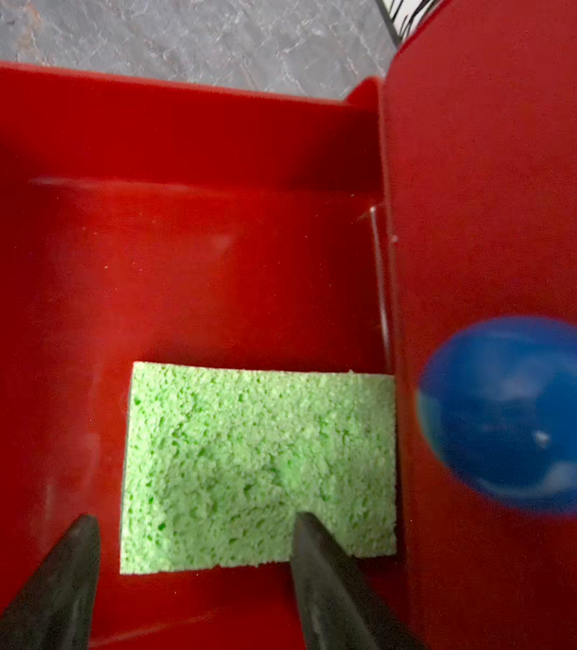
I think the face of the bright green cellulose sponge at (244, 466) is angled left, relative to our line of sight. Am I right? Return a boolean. false
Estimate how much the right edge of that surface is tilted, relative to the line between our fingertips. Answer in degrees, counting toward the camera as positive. -14
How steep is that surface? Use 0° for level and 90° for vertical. 2 degrees
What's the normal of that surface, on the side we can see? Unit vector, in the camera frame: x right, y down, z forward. [0.46, -0.10, -0.88]
